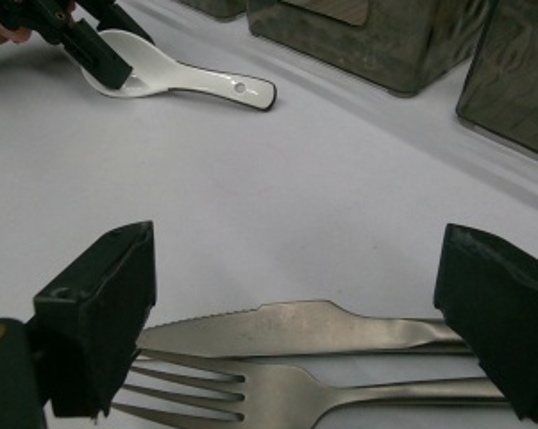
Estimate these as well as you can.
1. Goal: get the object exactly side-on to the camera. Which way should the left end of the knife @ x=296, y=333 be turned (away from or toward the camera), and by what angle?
Turn it 1 degree toward the camera.
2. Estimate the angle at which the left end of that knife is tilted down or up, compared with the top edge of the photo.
1 degree down.
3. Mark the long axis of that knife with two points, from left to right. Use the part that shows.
x=138, y=335 and x=466, y=331
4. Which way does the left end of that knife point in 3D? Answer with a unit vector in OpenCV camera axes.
(-1.00, 0.04, 0.07)
